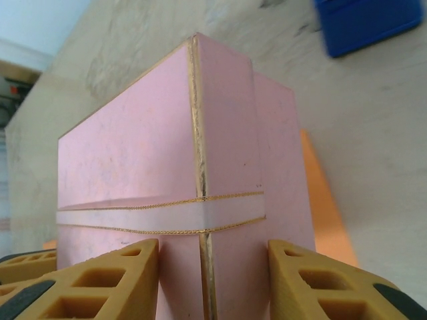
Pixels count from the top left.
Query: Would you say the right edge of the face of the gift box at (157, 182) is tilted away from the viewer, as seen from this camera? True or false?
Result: false
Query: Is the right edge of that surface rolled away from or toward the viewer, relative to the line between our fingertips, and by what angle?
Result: toward the viewer by 44°
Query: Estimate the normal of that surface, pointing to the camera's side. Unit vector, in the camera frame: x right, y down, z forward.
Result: x=-0.70, y=-0.05, z=-0.71
